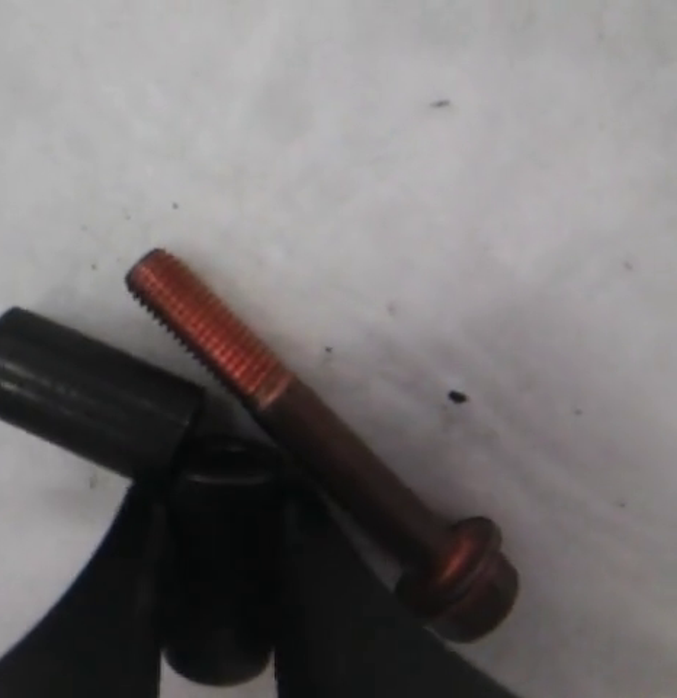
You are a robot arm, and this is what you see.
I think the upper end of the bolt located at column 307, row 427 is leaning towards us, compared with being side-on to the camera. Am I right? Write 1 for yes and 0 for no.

1

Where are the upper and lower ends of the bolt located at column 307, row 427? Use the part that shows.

column 141, row 259 and column 501, row 622

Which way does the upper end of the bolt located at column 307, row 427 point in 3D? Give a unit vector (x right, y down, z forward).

[-0.69, -0.71, -0.17]

